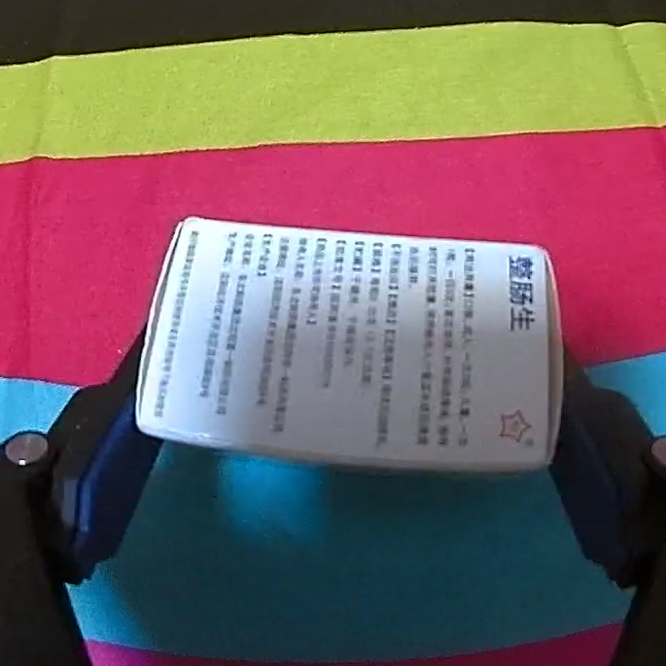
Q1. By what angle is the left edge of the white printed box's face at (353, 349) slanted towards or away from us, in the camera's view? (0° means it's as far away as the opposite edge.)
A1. 3 degrees away from us

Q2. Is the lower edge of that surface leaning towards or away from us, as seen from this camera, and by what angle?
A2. 13 degrees towards us

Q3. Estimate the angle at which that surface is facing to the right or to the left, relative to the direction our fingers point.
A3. 4 degrees to the left

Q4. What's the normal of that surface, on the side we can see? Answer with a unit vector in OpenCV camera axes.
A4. x=-0.08, y=-0.25, z=-0.97

